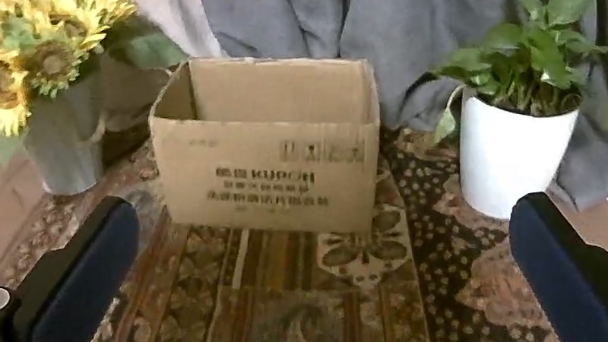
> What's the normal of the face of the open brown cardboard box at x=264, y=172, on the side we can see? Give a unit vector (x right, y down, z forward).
x=-0.08, y=0.64, z=-0.77
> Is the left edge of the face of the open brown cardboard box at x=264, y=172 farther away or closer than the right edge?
Farther away
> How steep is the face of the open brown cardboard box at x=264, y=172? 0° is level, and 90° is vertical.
87 degrees
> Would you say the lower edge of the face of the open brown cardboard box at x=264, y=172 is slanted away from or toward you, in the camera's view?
Away from me
